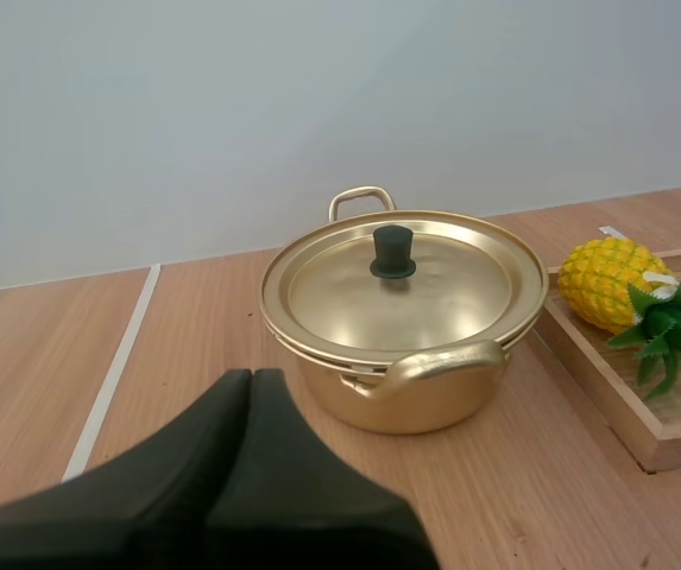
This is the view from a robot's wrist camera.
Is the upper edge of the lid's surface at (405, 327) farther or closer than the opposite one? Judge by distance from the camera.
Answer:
Farther.
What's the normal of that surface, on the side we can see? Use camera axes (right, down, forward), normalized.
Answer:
(-0.12, -0.82, -0.56)
